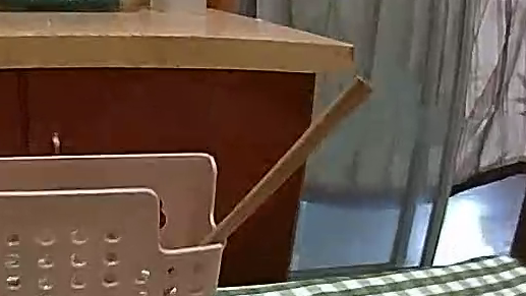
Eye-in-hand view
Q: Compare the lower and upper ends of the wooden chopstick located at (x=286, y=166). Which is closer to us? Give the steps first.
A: Ends: upper (x=365, y=80); lower (x=204, y=250)
Axis, lower to upper (right, down, forward): (0.64, -0.69, -0.33)
Result: upper
